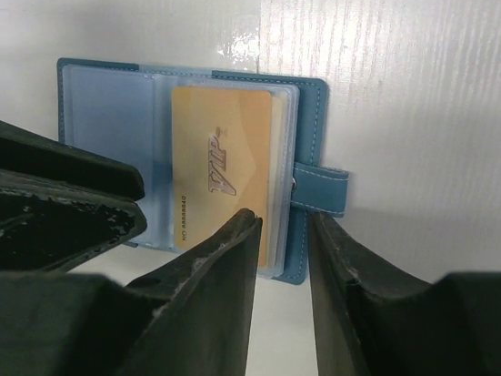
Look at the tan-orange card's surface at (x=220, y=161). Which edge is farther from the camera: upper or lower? The lower edge.
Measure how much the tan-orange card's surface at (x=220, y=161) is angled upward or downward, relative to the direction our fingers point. Upward by 39°.
